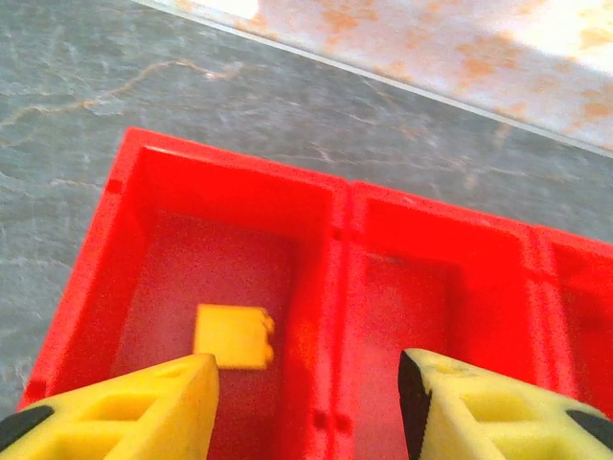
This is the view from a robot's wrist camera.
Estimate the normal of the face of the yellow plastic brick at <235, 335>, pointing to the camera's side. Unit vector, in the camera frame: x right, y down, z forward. [0.23, -0.37, -0.90]
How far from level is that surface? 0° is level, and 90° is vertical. 2°.
